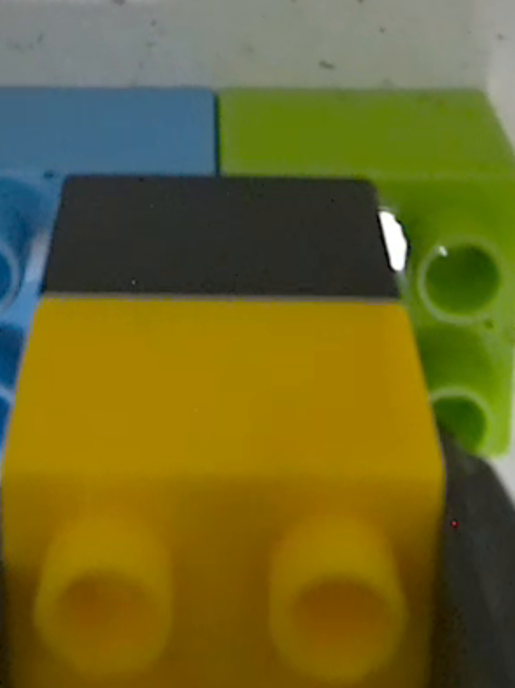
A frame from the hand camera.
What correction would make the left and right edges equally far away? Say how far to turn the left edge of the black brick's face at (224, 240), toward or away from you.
turn it away from me by 4 degrees
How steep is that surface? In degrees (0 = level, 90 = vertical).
84 degrees
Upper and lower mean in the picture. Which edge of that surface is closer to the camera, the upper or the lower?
the lower edge
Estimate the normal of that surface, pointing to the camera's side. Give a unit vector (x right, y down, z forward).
[0.05, -0.74, -0.67]
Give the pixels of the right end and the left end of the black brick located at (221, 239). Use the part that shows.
(398, 246) and (45, 233)
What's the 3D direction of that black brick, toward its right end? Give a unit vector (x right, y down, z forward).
[1.00, 0.03, 0.05]
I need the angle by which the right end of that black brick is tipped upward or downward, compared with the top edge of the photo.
downward by 2 degrees
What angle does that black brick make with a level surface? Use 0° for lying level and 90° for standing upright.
1 degree
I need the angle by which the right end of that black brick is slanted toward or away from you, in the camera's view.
away from me by 1 degree
